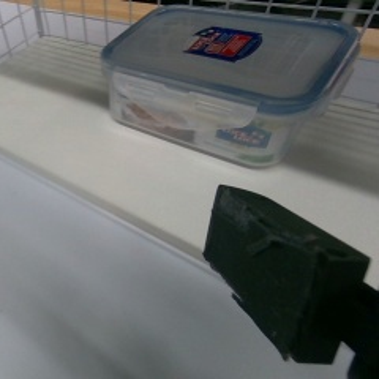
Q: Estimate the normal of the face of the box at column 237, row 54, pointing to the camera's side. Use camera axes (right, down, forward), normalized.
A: x=0.10, y=-0.65, z=-0.75
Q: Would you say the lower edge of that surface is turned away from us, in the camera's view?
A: no
